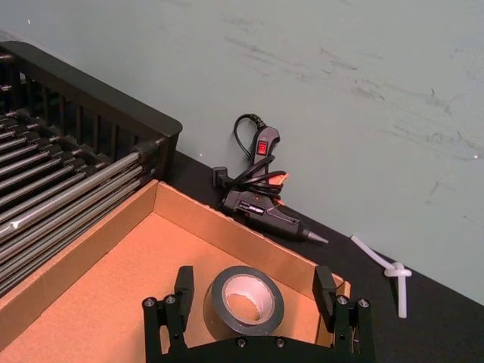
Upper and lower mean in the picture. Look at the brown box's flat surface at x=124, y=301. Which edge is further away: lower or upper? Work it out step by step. Normal (right, down, forward): x=0.30, y=-0.77, z=-0.57
Result: upper
